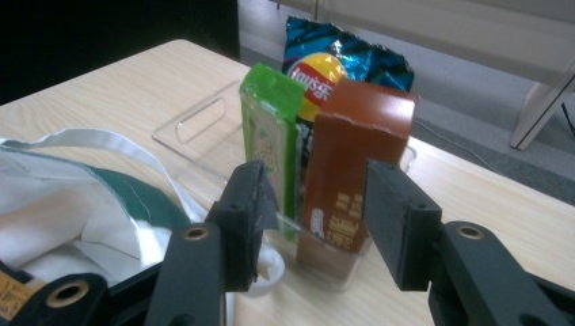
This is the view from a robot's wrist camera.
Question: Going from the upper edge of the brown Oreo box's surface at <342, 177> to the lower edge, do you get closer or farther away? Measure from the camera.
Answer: Farther away.

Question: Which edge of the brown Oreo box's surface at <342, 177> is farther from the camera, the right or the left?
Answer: The left edge.

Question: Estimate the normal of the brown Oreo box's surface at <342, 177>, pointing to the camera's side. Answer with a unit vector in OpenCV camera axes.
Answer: (-0.42, 0.64, -0.65)

